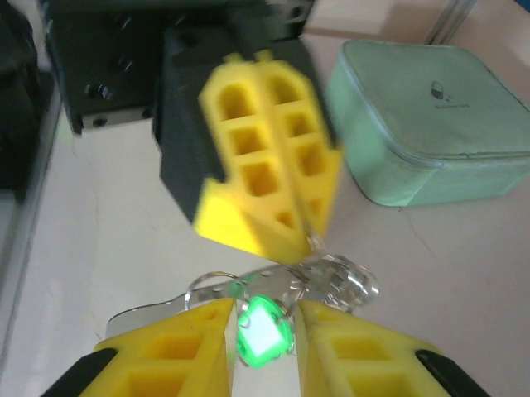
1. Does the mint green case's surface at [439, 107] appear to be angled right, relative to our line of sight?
Yep
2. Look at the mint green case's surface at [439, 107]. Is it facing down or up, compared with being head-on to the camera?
Up
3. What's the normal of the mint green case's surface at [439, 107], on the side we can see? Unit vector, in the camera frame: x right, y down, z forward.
(0.21, -0.55, -0.81)
